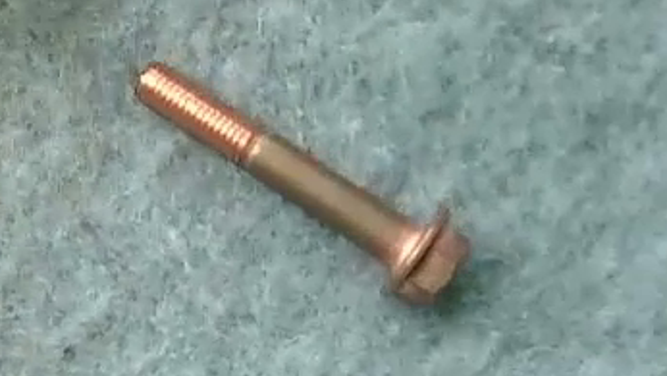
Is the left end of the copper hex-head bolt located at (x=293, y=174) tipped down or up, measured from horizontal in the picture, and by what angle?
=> 33° up
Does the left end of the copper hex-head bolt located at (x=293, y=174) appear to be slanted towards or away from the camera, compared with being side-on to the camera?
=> away
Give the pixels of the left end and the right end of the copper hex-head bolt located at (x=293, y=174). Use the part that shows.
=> (x=140, y=74) and (x=451, y=277)
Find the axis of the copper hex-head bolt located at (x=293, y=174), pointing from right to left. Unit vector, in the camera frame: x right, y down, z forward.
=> [-0.82, -0.56, 0.11]
